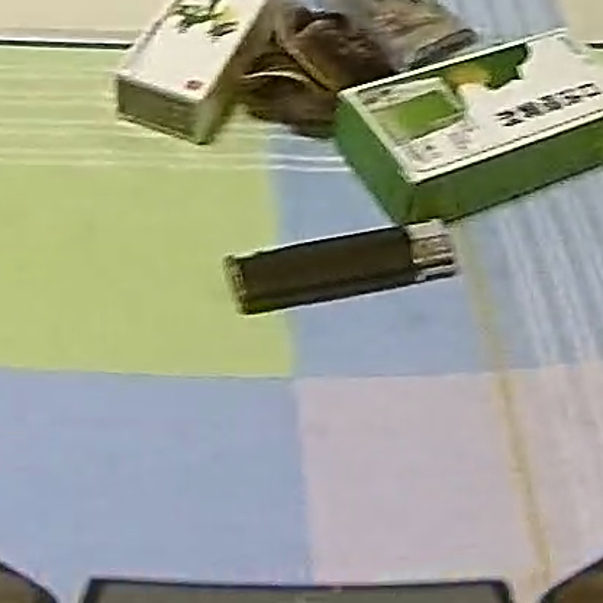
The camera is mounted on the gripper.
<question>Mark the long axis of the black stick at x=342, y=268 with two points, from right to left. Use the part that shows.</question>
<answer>x=456, y=246 and x=229, y=289</answer>
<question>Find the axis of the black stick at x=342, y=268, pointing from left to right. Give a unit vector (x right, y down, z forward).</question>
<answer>(0.95, -0.18, 0.25)</answer>
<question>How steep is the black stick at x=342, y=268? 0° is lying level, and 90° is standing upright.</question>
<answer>1°</answer>
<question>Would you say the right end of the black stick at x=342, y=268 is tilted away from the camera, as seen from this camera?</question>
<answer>Yep</answer>
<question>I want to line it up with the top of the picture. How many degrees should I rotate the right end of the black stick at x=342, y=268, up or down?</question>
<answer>Turn it down by 11°</answer>
